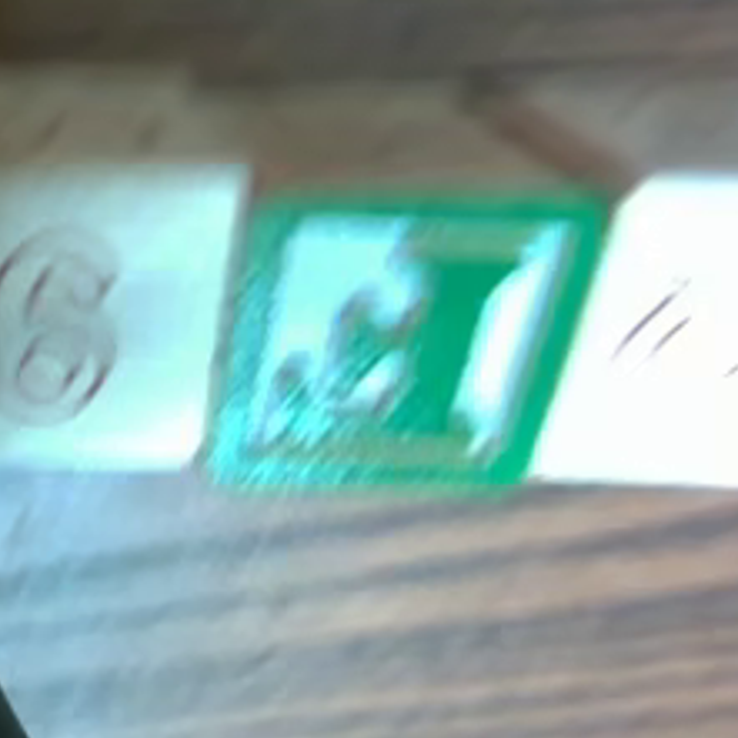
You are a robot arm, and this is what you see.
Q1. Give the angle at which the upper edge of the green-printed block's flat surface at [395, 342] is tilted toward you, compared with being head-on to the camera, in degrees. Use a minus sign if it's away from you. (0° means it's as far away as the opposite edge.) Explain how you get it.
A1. Normal (right, down, forward): (0.31, 0.47, -0.83)
Result: 28

